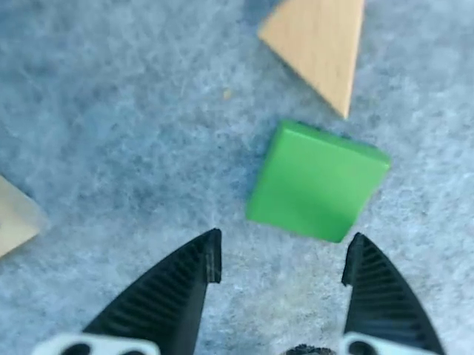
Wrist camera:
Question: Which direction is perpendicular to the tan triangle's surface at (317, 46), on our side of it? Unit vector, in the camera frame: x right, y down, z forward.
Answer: (-0.13, 0.64, -0.75)

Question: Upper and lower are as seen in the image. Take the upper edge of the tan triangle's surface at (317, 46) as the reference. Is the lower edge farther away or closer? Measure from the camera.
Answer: Farther away

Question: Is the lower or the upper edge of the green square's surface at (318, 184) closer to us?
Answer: Upper

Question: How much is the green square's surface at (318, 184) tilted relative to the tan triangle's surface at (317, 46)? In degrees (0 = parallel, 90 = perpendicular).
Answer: 10°

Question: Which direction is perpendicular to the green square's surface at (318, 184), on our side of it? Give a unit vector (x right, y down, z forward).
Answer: (-0.06, 0.52, -0.85)

